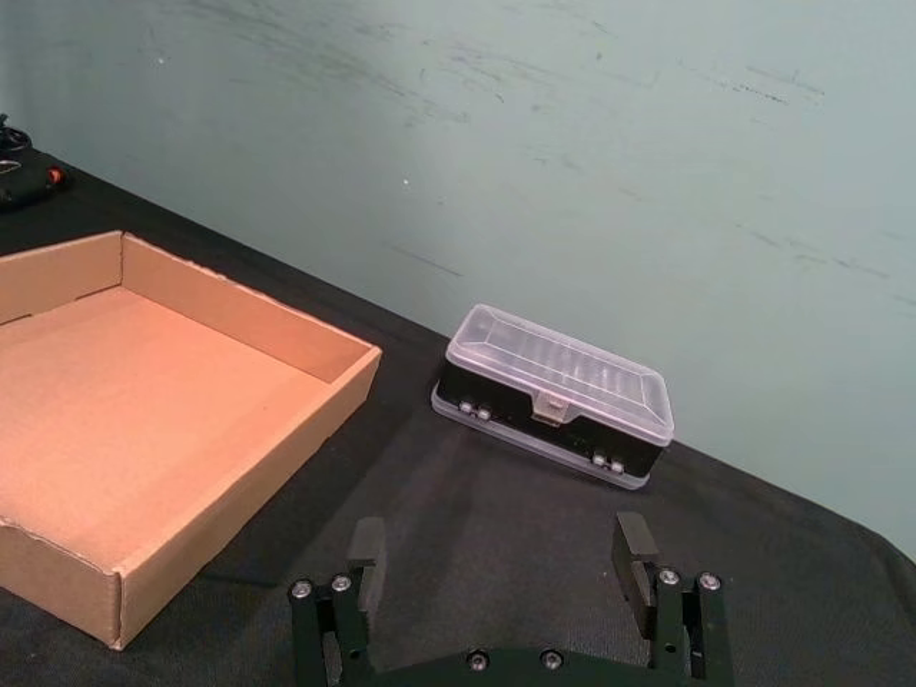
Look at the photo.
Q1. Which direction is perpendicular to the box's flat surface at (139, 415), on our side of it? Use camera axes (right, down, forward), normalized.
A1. [0.31, -0.84, -0.44]

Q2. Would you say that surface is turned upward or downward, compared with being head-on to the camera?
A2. up

